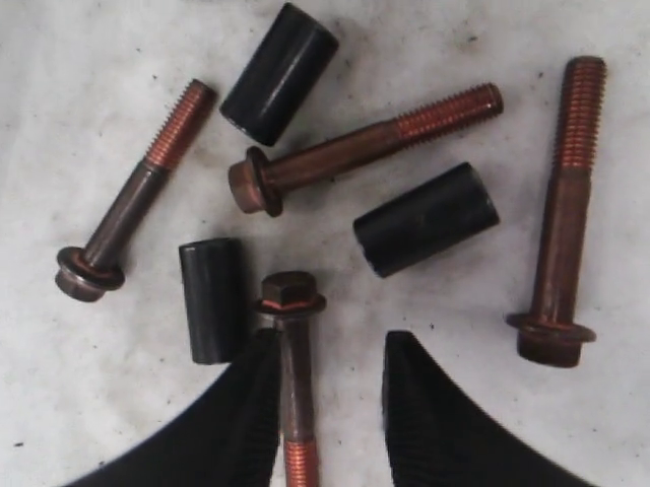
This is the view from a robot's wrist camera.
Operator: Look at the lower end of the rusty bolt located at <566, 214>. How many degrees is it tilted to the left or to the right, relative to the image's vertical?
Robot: 8 deg to the left.
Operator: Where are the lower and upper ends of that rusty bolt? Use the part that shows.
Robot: <546, 364> and <587, 57>
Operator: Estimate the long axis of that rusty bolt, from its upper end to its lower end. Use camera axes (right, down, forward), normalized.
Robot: (-0.11, 0.99, 0.08)
